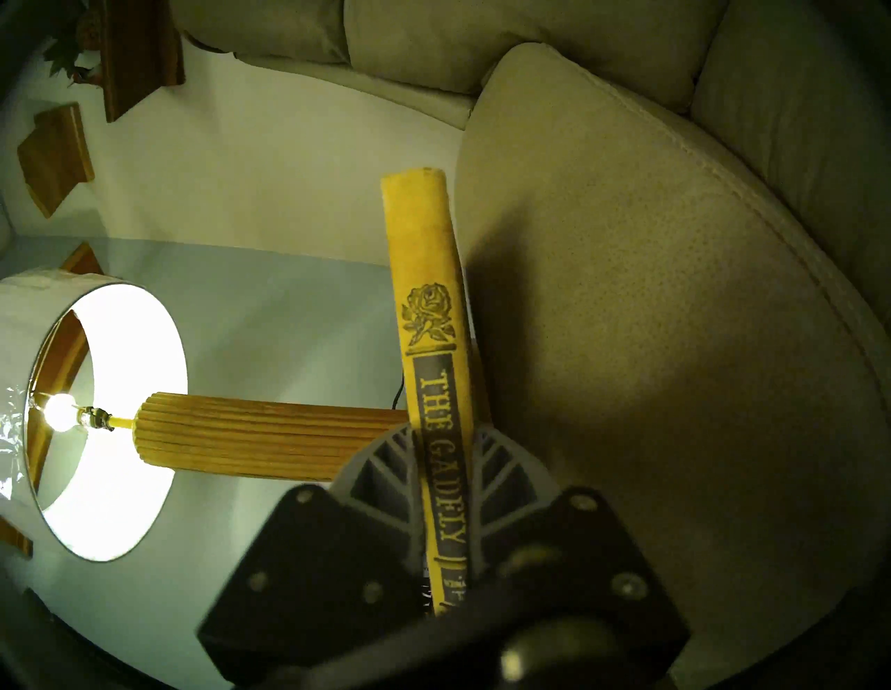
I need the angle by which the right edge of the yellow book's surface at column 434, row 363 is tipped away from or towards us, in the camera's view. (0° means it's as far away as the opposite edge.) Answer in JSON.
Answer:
{"direction": "towards", "degrees": 6}
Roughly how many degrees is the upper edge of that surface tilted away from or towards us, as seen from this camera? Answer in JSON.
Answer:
{"direction": "towards", "degrees": 3}
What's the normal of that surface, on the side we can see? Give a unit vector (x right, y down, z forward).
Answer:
x=-0.07, y=0.00, z=-1.00
